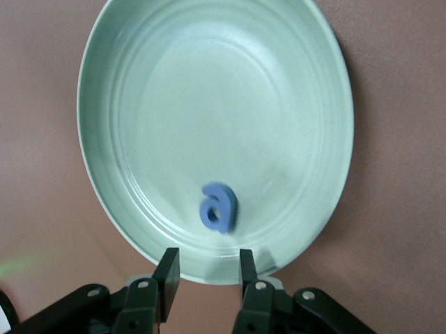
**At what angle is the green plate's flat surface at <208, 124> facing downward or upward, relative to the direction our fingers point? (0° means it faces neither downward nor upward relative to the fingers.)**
Down by 7 degrees

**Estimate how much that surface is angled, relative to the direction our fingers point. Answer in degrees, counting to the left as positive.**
29

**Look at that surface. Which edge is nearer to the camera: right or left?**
Right

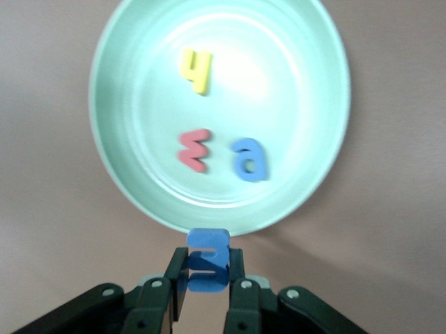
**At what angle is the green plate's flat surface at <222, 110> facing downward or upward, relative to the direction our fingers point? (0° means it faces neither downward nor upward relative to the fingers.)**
Down by 3 degrees

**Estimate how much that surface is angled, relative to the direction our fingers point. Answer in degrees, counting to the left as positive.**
19

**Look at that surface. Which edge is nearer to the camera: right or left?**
Right

